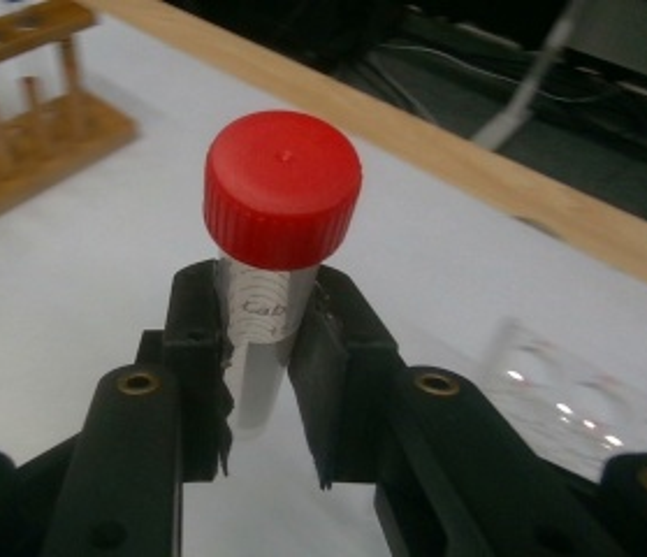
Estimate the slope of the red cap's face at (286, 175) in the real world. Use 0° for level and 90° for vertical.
8°
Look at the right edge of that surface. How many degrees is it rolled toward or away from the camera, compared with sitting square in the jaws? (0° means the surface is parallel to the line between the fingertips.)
away by 3°
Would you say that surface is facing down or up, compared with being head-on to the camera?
up
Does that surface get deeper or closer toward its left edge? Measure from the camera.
closer
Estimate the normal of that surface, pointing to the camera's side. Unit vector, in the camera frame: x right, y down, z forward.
x=0.25, y=-0.52, z=-0.82
